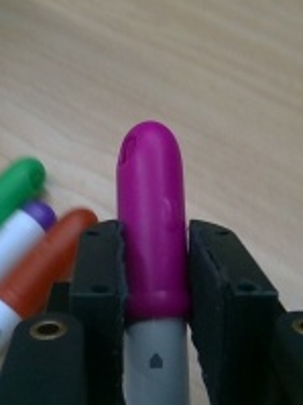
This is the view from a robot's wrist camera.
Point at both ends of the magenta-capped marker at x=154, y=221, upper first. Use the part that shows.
x=148, y=122 and x=159, y=319
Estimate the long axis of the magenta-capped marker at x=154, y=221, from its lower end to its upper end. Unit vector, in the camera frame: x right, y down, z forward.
(-0.06, -0.90, 0.42)
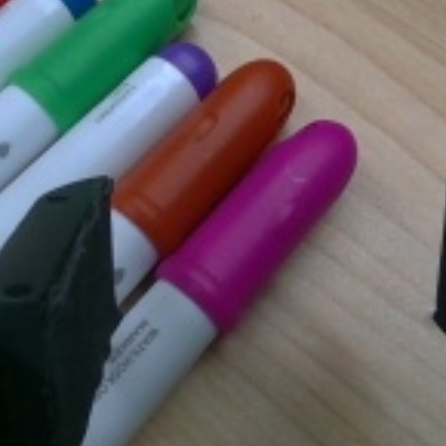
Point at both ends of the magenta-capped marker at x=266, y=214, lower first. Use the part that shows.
x=187, y=301 and x=346, y=127
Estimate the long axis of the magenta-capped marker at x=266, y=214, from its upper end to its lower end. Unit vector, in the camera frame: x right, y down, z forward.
(-0.65, 0.69, -0.31)
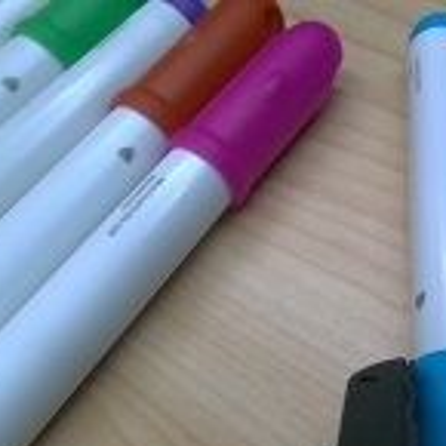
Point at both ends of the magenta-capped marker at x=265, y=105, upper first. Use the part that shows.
x=331, y=30 and x=201, y=177
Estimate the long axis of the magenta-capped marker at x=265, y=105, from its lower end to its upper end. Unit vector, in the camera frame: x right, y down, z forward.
(0.58, -0.70, 0.42)
